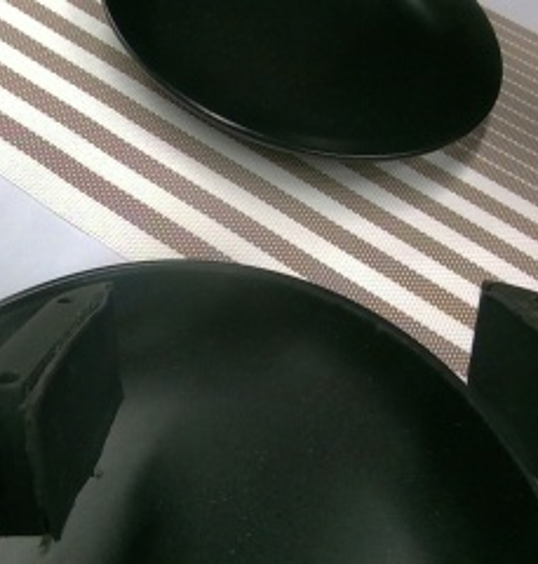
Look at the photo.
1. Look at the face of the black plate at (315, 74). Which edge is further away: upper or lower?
Upper
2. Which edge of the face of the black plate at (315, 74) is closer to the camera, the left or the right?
Left
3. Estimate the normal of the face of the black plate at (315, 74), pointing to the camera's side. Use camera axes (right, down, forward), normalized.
(0.21, -0.49, -0.85)
